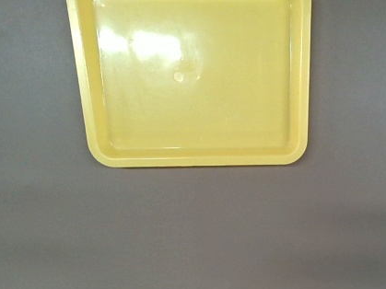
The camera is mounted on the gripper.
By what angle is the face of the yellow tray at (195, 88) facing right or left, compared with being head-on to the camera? 7 degrees left
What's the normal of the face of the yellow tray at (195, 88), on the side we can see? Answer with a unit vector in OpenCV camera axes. (-0.13, 0.09, -0.99)
